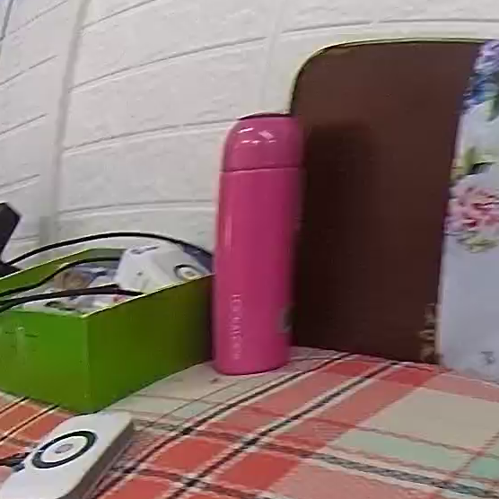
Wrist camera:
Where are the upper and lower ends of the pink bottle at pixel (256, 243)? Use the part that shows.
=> (270, 113) and (252, 373)
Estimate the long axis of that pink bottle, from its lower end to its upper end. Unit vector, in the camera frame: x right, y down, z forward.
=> [-0.01, -1.00, -0.07]
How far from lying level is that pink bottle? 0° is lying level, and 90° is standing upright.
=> 85°
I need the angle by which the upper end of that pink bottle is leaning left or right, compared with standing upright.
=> 1° right
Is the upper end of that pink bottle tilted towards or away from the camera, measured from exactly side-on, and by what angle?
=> 3° towards the camera
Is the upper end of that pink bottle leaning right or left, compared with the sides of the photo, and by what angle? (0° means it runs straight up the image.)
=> 4° right
